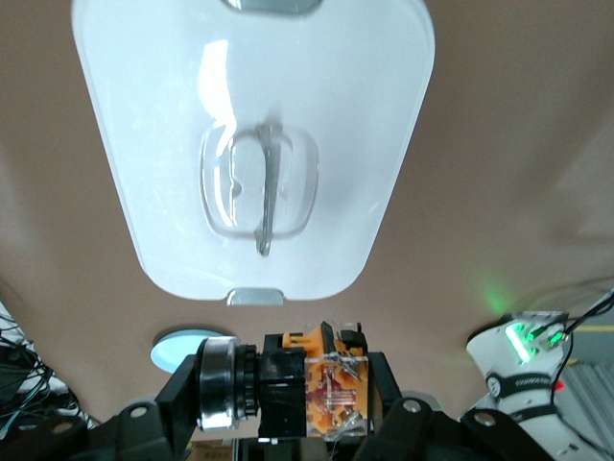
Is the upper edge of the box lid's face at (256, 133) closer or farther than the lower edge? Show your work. Normal (right, down, forward): [0.08, 0.69, -0.72]
Result: Closer.
